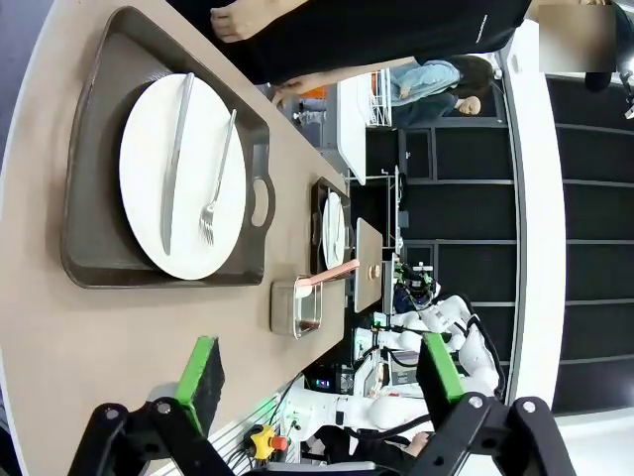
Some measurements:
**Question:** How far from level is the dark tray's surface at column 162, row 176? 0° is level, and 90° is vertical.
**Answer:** 5 degrees

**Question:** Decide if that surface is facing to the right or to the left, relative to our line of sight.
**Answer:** Right

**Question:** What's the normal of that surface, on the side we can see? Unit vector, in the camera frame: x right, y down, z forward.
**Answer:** (0.92, -0.02, -0.39)

